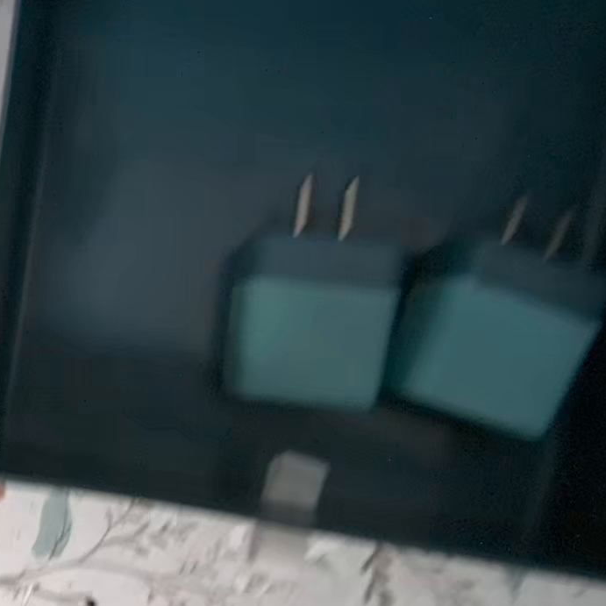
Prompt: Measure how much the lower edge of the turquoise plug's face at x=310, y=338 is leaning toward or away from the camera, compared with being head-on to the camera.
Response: away from the camera by 5 degrees

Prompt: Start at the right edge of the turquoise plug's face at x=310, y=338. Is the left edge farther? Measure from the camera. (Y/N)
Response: N

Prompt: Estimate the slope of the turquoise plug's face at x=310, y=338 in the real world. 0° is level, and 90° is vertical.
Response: 10 degrees

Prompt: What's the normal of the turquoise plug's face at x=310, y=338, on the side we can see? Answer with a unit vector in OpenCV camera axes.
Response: [0.30, 0.03, -0.95]

